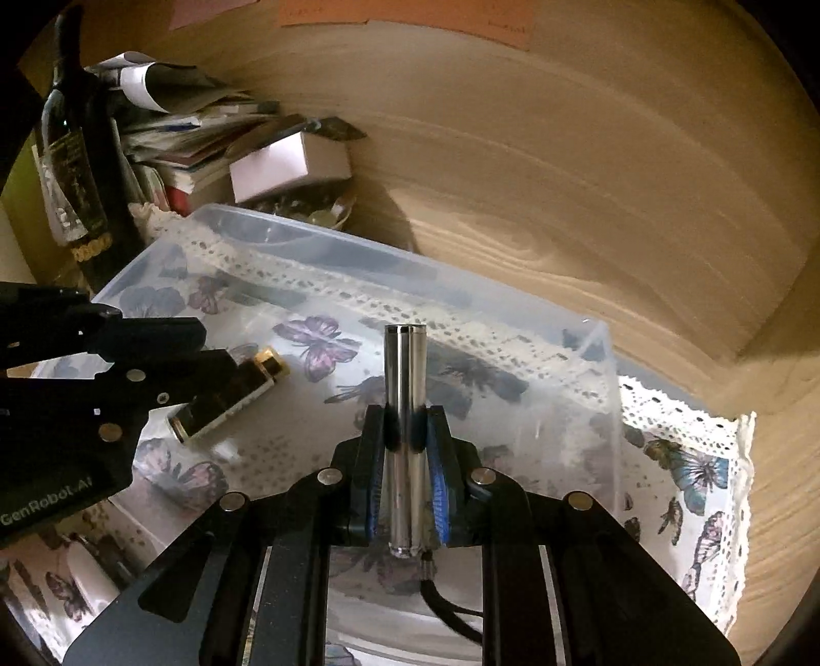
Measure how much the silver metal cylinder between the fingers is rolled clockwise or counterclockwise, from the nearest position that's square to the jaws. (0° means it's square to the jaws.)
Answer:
CCW by 1 degree.
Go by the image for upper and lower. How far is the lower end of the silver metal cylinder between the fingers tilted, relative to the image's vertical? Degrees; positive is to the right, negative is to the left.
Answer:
1
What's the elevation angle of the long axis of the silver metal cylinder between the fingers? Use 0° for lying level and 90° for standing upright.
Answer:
39 degrees.
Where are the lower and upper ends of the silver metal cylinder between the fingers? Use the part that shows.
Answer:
column 408, row 557 and column 404, row 325
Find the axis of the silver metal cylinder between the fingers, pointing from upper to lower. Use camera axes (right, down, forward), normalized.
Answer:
(0.02, 1.00, 0.00)
